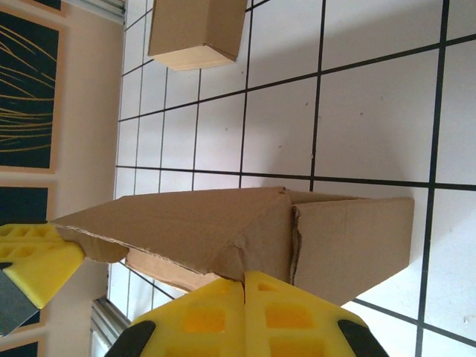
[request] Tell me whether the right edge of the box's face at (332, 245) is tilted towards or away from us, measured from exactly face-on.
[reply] Away from us.
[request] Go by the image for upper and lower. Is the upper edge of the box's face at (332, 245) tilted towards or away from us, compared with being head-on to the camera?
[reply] Towards us.
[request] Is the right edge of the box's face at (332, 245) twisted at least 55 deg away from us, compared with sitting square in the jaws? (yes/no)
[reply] No.
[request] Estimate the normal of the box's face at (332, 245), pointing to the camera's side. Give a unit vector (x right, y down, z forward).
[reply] (0.67, 0.09, -0.74)
